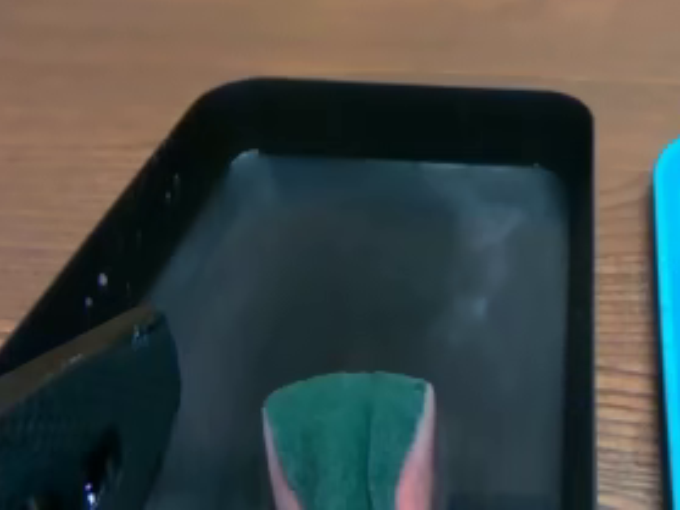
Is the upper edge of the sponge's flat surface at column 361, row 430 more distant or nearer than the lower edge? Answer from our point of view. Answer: more distant
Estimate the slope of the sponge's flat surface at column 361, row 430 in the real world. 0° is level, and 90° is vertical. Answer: 15°
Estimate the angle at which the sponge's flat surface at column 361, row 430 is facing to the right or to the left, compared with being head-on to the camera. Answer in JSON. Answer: {"direction": "left", "degrees": 3}
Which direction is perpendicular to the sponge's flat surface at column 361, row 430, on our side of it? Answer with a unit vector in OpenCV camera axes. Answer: (-0.06, -0.55, -0.83)
